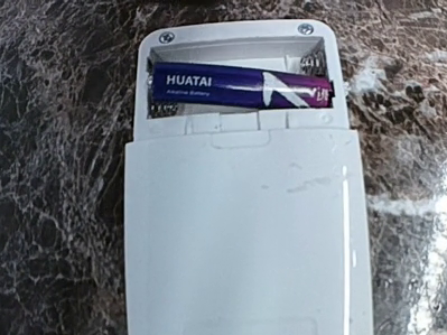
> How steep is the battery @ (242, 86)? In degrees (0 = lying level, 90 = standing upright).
4°
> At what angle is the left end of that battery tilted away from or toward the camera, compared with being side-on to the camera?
away by 2°
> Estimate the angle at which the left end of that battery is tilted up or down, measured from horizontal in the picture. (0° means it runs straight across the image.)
up by 5°
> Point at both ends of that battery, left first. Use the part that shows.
(150, 82) and (332, 98)
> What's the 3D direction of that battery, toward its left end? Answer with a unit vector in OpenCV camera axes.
x=-0.99, y=-0.09, z=0.07
